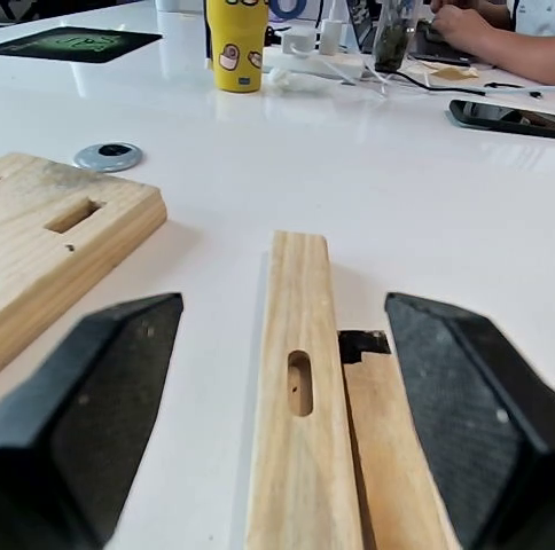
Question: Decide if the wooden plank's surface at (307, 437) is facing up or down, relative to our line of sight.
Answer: up

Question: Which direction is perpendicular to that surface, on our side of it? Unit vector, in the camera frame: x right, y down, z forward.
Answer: x=0.06, y=-0.74, z=-0.67

